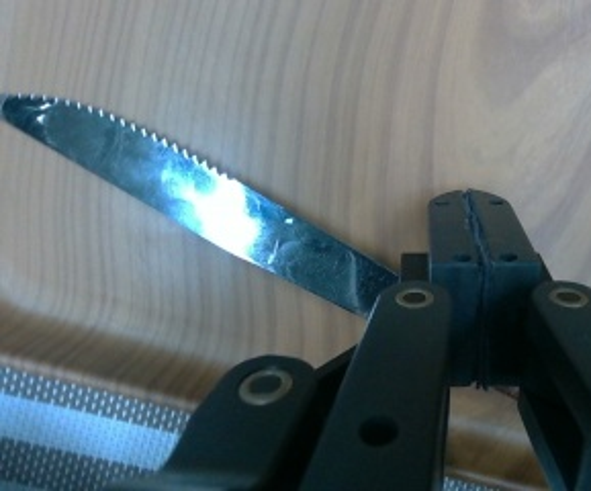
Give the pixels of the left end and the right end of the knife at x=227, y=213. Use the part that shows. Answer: x=6, y=90 and x=383, y=301
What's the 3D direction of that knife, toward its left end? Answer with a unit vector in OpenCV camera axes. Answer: (-0.85, -0.50, 0.14)
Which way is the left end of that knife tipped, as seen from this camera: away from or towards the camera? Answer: Away from the camera
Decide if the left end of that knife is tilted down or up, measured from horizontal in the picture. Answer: Up
